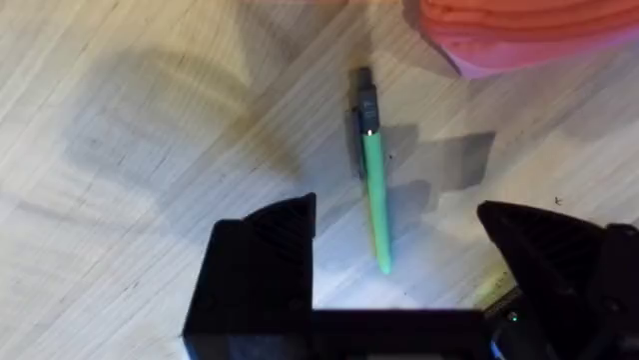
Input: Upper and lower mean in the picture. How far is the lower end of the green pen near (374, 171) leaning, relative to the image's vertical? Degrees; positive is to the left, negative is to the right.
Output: -6
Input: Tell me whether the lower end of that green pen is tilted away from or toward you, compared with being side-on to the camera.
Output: Away
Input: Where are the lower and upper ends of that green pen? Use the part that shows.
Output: (386, 273) and (362, 68)
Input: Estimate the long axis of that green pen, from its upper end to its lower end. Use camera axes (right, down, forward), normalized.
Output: (0.18, 0.80, 0.57)
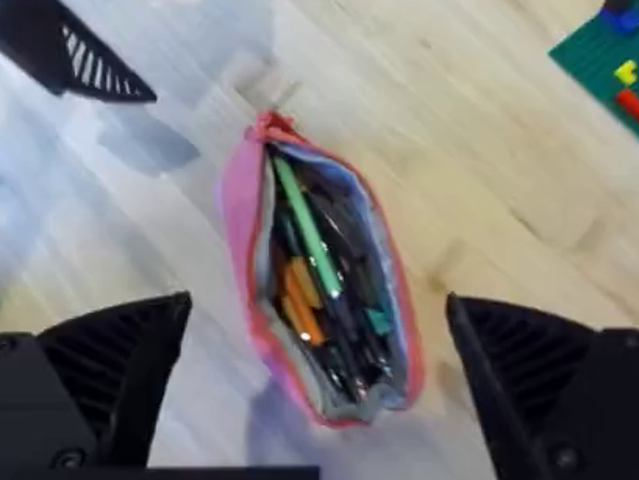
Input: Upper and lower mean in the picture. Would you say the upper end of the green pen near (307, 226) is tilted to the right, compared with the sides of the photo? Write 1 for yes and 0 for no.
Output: 0
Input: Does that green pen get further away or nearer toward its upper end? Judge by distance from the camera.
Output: Further away
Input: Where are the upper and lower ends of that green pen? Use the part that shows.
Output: (277, 155) and (337, 297)
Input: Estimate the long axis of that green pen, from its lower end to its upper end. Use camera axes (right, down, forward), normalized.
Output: (-0.38, -0.91, 0.16)
